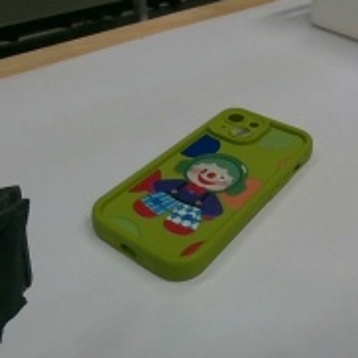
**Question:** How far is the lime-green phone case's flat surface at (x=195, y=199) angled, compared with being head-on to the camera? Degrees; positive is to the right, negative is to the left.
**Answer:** -1

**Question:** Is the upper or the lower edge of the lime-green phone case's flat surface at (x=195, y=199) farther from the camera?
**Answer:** Upper

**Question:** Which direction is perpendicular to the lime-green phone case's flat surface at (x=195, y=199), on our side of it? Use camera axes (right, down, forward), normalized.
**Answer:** x=-0.04, y=-0.78, z=-0.63

